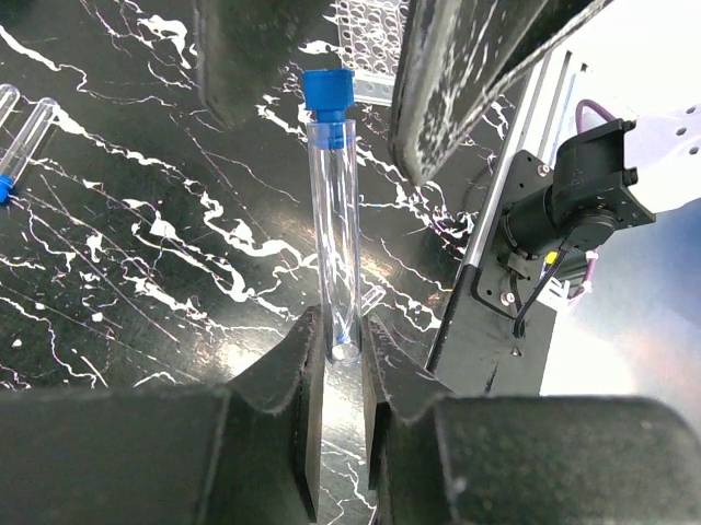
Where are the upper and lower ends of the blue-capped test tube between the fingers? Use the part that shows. (327,70) and (345,362)
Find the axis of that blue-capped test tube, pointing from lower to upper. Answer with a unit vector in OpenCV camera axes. (-0.05, -0.92, -0.40)
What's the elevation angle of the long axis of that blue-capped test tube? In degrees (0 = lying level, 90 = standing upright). 35 deg
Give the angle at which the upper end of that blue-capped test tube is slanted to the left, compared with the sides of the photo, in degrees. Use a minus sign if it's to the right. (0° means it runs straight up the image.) 4
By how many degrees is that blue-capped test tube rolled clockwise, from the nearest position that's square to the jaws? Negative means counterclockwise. -4
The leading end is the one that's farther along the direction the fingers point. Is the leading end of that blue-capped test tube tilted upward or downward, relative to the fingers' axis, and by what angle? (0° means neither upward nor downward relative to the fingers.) Up by 64 deg
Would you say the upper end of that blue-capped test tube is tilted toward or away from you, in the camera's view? Toward
